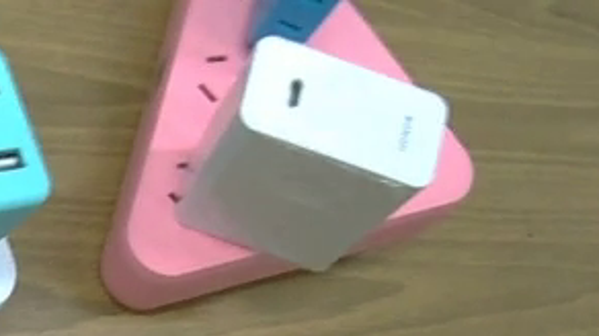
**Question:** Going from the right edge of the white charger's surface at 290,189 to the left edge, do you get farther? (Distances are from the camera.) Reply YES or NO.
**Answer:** YES

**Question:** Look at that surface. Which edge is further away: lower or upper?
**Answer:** the lower edge

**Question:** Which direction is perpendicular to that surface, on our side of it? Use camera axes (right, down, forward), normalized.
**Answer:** [-0.13, 0.82, -0.56]

